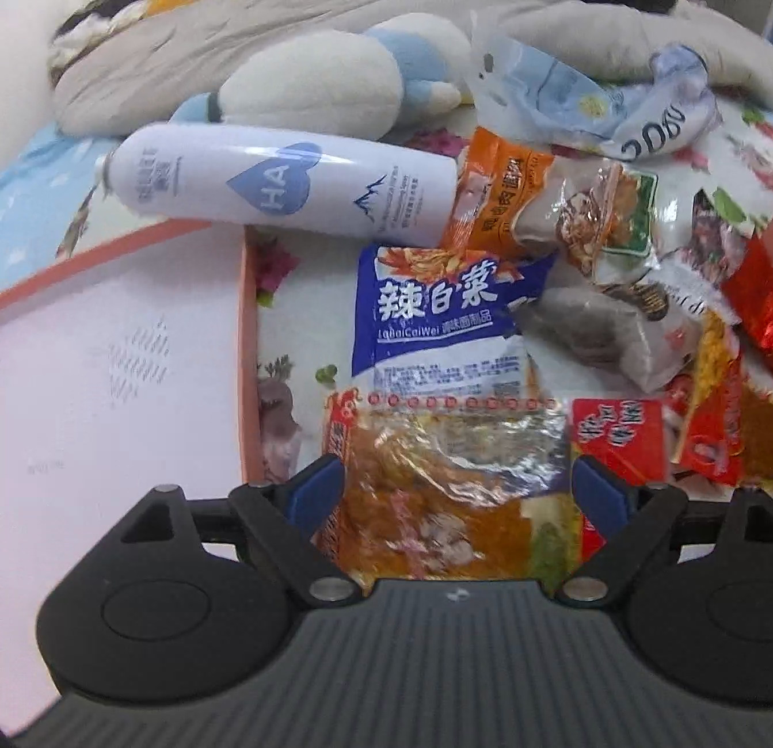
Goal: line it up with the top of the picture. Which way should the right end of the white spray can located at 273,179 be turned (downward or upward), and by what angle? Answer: Turn it 6 degrees up
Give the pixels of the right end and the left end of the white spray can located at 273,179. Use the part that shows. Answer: 451,209 and 98,170
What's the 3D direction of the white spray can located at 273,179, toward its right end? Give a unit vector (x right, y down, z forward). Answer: [0.98, 0.12, 0.14]
